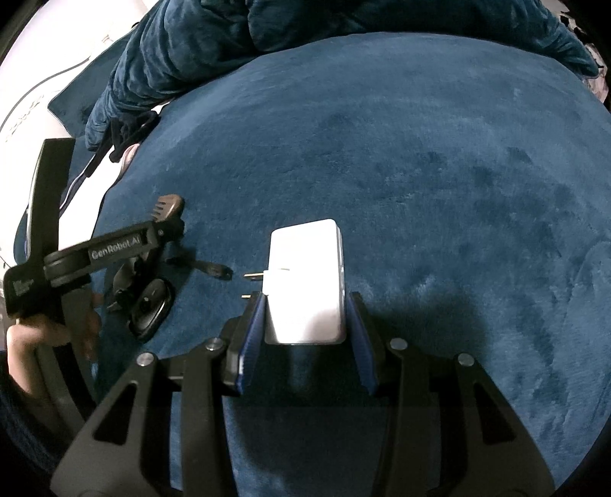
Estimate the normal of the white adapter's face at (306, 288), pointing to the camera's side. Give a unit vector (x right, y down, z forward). (-0.24, -0.41, -0.88)
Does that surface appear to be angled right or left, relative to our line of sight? Left
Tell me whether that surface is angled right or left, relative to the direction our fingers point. Left
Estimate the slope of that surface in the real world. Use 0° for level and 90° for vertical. 5 deg
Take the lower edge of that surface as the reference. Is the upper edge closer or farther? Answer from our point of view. Farther
